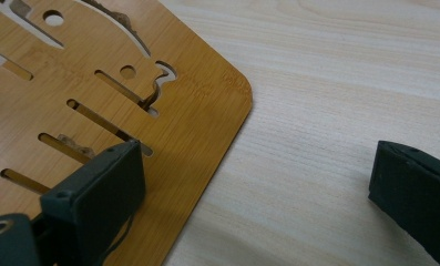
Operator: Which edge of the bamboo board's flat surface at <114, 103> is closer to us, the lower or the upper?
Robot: lower
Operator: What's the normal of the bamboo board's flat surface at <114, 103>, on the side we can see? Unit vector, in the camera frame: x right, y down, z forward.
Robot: [0.32, -0.15, -0.93]
